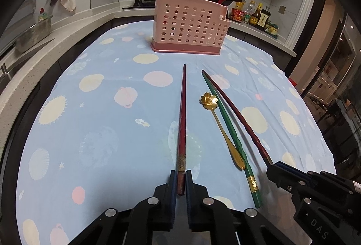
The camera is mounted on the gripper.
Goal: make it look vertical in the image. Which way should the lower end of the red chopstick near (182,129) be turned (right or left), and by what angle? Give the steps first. Ends: lower (180,195); upper (184,64)
Result: turn it 2° right
